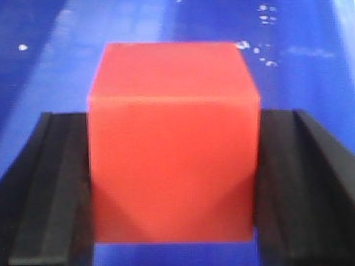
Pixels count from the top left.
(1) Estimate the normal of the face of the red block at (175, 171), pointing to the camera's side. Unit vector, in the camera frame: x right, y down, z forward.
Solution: (0.05, 0.57, -0.82)
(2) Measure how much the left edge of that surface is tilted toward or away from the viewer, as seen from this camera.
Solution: 3° toward
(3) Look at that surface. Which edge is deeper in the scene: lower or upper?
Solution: Lower
